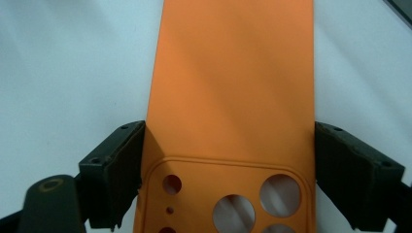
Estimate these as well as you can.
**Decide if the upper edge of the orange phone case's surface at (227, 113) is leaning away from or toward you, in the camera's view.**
Away from me

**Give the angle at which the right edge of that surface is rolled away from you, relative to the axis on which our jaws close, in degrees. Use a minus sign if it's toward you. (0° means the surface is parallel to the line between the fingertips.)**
-2

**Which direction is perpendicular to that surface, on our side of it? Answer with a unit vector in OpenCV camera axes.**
(-0.03, -0.23, -0.97)

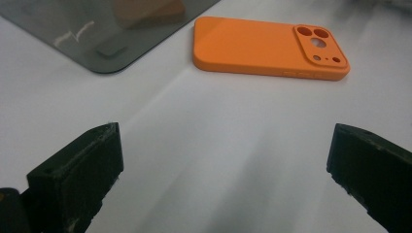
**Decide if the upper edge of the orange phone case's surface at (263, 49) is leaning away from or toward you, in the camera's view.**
Away from me

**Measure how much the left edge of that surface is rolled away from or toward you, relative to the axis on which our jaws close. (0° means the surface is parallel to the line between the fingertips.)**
Toward me by 4 degrees

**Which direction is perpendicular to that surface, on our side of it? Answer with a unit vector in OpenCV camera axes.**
(0.07, -0.57, -0.82)

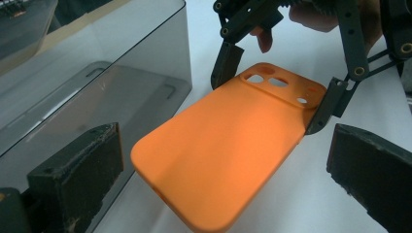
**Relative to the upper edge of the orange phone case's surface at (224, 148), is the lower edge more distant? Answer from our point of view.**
No

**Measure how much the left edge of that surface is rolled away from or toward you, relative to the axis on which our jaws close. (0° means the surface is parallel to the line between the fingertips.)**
Away from me by 1 degree

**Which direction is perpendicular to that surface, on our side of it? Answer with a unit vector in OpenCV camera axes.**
(-0.02, -0.71, -0.70)

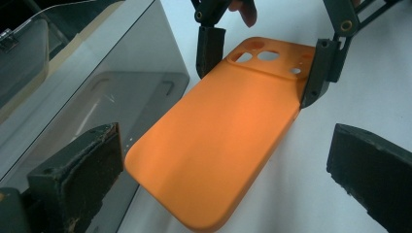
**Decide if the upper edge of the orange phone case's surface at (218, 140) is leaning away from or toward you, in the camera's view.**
Away from me

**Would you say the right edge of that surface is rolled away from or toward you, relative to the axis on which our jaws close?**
Toward me

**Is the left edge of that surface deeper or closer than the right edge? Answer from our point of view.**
Deeper

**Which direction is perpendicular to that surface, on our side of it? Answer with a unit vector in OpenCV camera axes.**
(-0.22, -0.62, -0.75)

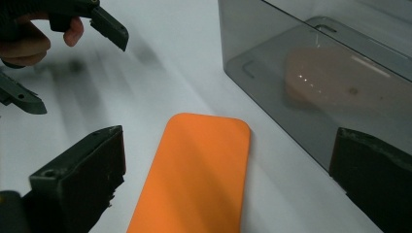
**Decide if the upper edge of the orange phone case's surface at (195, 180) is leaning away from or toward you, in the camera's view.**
Away from me

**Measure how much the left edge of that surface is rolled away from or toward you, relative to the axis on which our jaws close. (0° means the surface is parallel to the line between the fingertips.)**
Away from me by 7 degrees

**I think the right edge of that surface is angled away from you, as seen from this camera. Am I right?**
No

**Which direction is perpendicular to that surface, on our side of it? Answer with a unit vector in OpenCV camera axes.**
(-0.11, -0.58, -0.81)

